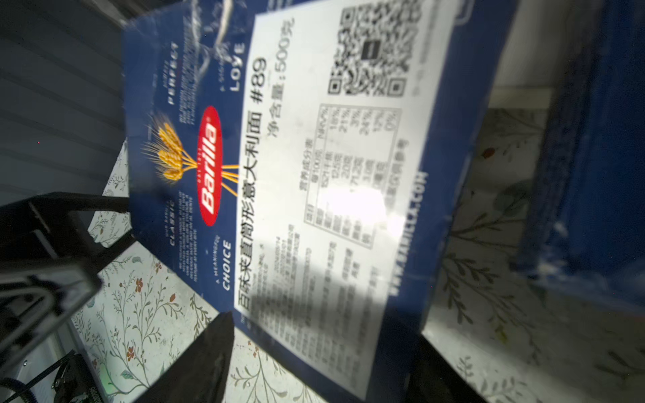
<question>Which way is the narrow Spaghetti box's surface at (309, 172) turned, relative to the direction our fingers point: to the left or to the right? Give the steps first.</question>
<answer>Normal (right, down, forward): (-0.51, 0.13, -0.85)
Fingers: (-0.05, -0.47, 0.88)
Result: To the left.</answer>
